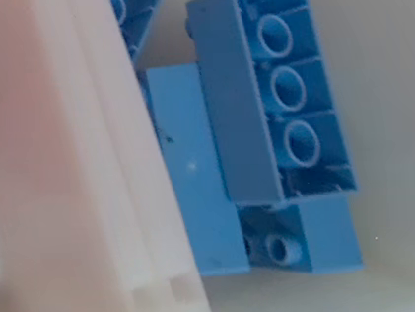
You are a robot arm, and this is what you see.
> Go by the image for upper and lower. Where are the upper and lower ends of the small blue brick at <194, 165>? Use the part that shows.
<165, 65> and <225, 274>
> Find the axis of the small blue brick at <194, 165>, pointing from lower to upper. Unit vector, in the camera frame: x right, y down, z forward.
[-0.23, -0.97, -0.04]
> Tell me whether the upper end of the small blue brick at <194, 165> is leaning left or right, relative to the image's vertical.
left
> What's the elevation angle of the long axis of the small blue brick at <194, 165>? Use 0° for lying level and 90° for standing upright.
1 degree
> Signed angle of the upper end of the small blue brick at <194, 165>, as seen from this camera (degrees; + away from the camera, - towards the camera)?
-3
